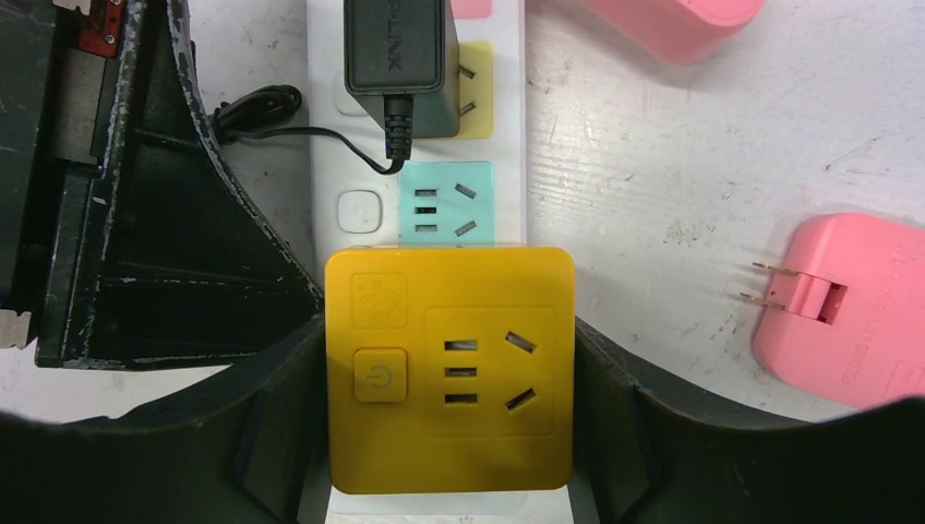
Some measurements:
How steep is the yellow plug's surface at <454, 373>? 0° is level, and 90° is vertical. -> 12°.
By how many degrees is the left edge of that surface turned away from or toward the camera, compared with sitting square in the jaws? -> 0°.
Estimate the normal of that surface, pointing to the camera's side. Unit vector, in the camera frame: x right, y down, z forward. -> (0.01, 0.02, -1.00)
